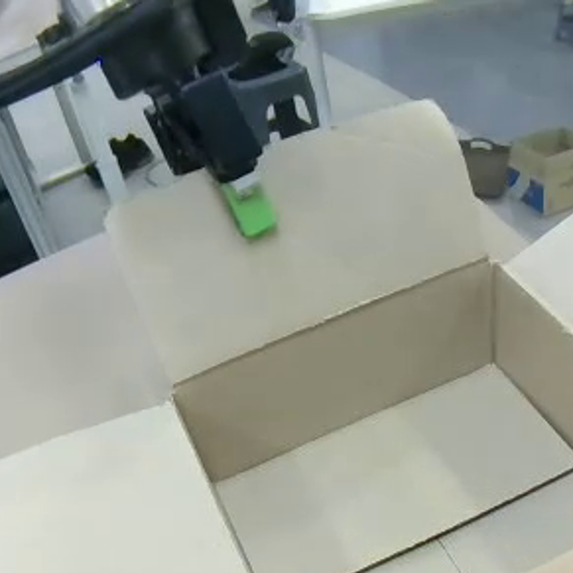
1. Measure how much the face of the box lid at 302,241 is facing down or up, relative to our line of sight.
0°
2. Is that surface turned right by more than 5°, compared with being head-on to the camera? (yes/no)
yes
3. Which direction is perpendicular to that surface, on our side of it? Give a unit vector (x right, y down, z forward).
[0.26, 0.07, -0.96]
